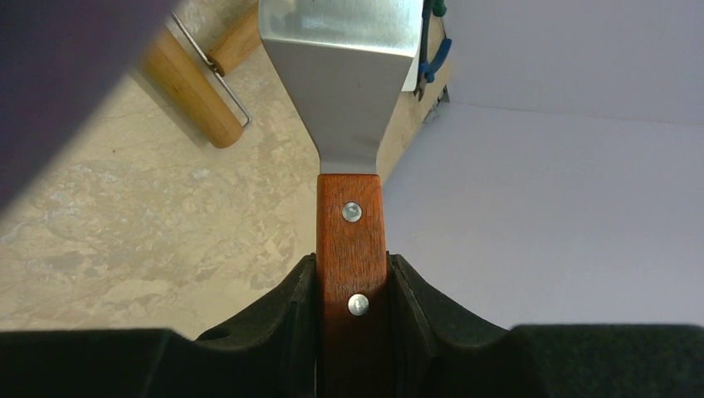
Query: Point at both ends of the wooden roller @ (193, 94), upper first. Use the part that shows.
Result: (147, 38) and (233, 143)
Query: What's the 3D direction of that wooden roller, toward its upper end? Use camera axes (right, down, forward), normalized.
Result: x=-0.36, y=-0.61, z=-0.70
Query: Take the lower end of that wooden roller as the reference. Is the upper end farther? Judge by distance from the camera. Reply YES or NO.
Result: NO
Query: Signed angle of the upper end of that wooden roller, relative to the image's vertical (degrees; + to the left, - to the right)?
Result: 39
